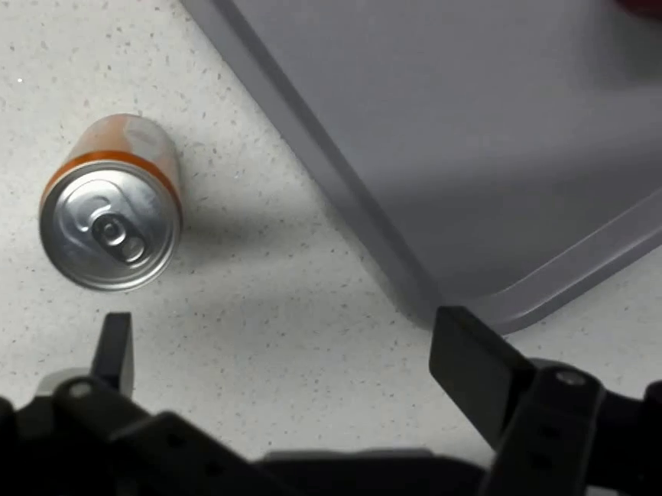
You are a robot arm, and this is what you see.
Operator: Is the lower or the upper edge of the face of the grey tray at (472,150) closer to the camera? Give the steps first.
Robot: Normal (right, down, forward): [0.27, 0.38, -0.89]
Result: upper
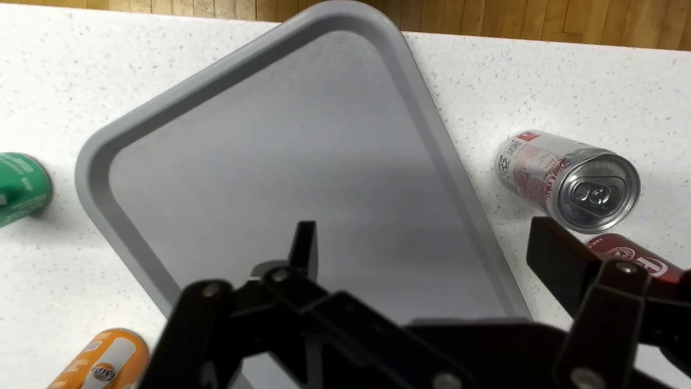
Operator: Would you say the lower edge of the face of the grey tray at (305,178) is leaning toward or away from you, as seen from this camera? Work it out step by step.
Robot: Normal (right, down, forward): [0.01, 0.29, -0.96]
Result: away
